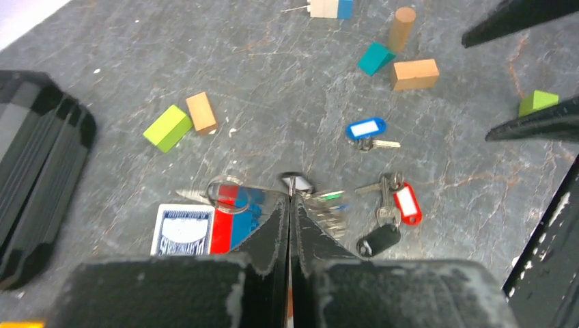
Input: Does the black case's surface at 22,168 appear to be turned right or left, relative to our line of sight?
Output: Right
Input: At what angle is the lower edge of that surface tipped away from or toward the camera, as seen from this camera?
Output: 5 degrees away
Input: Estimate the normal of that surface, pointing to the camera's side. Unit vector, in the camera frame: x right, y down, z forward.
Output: (0.99, 0.05, -0.10)
